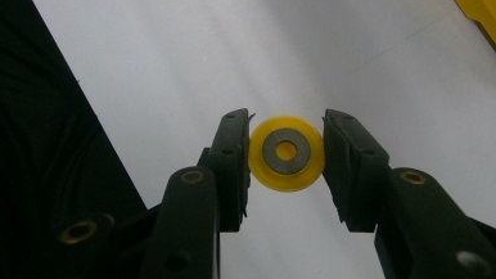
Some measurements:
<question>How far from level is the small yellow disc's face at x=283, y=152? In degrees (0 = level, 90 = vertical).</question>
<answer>4°</answer>
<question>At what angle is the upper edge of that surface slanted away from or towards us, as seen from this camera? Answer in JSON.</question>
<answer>{"direction": "towards", "degrees": 3}</answer>
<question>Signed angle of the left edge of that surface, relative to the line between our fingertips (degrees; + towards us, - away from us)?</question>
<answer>-8</answer>
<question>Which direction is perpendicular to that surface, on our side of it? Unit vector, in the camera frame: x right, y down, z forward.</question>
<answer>(-0.18, 0.00, -0.98)</answer>
